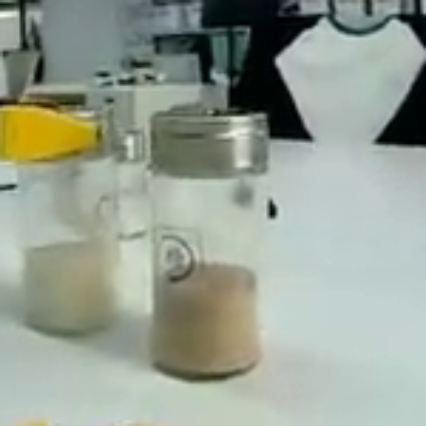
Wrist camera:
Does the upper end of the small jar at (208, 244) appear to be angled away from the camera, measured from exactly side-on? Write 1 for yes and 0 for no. 0
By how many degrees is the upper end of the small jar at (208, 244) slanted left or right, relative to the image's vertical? 2° right
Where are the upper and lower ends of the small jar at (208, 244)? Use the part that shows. (210, 109) and (201, 379)
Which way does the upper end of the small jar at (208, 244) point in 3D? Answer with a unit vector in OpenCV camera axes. [0.02, -0.96, -0.26]
